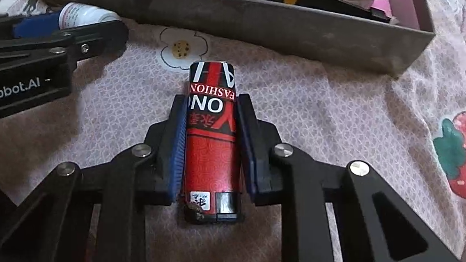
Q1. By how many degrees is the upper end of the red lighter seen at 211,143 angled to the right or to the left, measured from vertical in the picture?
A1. 2° right

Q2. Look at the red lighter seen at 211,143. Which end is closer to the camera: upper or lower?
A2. lower

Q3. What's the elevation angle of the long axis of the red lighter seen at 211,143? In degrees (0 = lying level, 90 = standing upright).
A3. 10°

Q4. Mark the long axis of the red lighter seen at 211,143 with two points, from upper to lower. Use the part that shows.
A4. 214,61 and 208,224

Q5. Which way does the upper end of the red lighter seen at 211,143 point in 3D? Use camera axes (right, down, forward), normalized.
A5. [-0.01, -0.92, 0.40]

